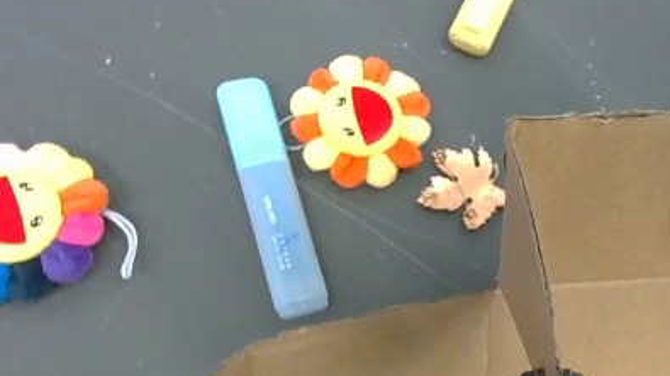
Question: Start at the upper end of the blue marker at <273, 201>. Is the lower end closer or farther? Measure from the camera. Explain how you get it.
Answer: Ends: lower <305, 314>; upper <238, 80>
Axis, upper to lower (right, down, forward): (0.24, 0.88, -0.40)
Result: closer

